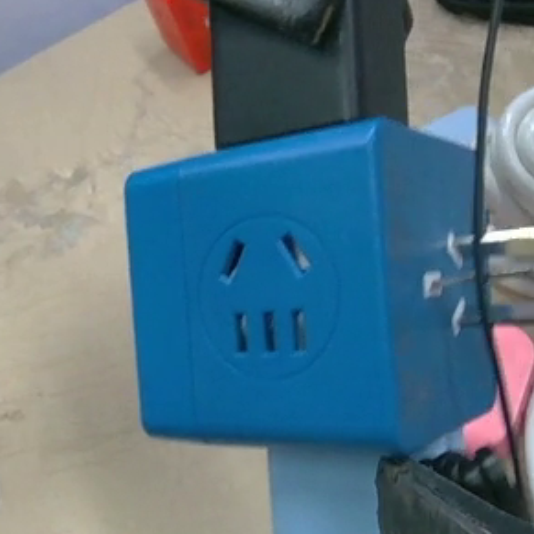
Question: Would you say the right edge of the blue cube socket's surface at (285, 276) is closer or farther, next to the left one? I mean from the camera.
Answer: Closer.

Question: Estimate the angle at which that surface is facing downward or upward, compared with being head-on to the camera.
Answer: Up by 1 deg.

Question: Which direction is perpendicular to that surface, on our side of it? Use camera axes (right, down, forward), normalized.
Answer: [-0.51, -0.02, -0.86]

